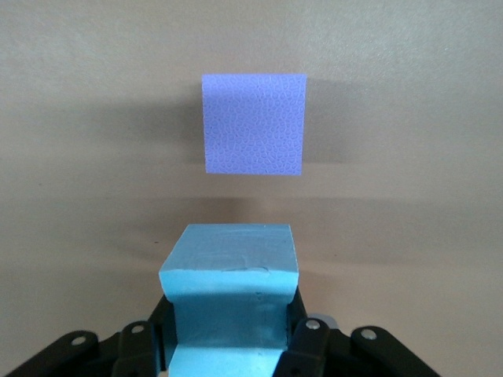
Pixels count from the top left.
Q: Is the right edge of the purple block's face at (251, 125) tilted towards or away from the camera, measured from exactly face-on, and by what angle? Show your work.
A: Normal (right, down, forward): [-0.10, 0.32, -0.94]
Result: 6 degrees towards.
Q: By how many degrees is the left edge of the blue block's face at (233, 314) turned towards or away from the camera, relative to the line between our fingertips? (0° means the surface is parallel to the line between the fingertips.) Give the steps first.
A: Normal (right, down, forward): [-0.07, 0.22, -0.97]
Line between the fingertips: [1.00, -0.01, 0.00]
Result: 4 degrees away.
